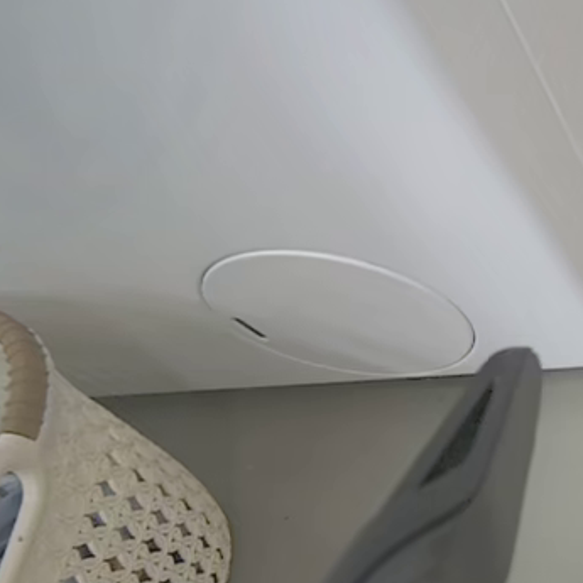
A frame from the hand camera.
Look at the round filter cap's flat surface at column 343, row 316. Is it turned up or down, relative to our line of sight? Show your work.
Normal (right, down, forward): [-0.28, 0.86, -0.44]
Result: down
